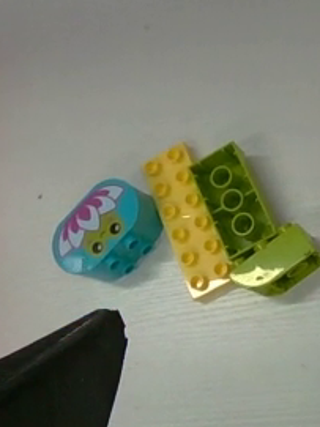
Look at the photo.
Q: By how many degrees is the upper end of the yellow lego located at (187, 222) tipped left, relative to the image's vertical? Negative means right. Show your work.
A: Ends: upper (159, 150); lower (215, 293)
Result: 22
